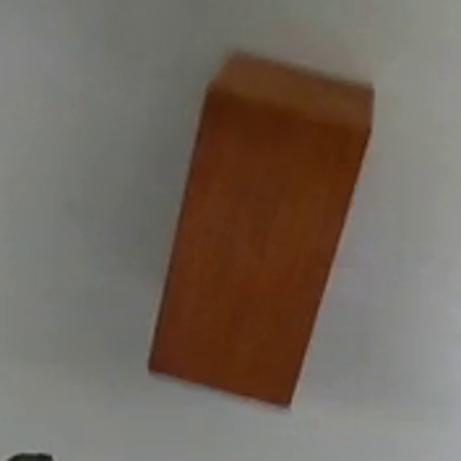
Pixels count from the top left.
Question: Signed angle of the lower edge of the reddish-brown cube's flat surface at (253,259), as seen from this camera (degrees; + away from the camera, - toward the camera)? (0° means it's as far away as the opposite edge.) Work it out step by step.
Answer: Normal (right, down, forward): x=-0.13, y=0.38, z=-0.92
Result: 24

